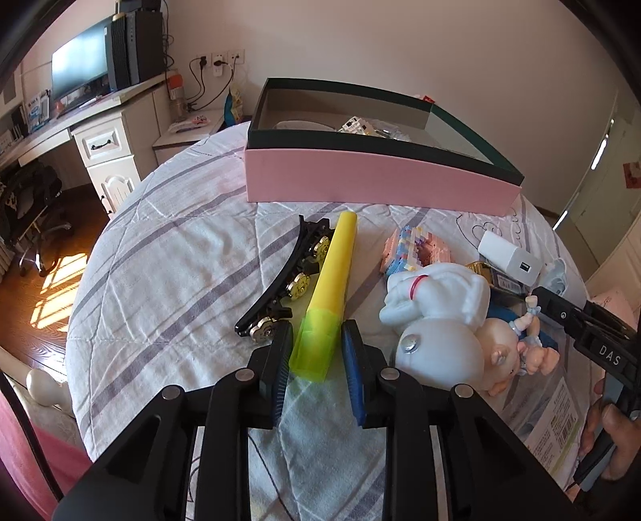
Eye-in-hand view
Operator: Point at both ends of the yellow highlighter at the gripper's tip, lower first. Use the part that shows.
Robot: 305,379 and 351,211
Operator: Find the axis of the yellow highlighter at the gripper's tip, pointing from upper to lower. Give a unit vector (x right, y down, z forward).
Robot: x=-0.24, y=0.74, z=-0.63
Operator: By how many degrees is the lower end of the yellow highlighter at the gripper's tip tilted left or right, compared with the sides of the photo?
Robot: Left by 15 degrees.
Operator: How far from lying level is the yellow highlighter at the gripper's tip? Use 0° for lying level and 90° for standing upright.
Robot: 1 degree.
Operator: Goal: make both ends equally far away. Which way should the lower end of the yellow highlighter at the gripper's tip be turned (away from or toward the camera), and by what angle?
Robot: Turn it away from the camera by 37 degrees.
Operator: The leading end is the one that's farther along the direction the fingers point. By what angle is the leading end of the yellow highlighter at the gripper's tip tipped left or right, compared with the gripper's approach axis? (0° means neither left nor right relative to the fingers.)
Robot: Right by 18 degrees.
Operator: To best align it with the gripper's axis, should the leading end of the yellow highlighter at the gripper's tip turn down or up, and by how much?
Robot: Turn it down by 35 degrees.
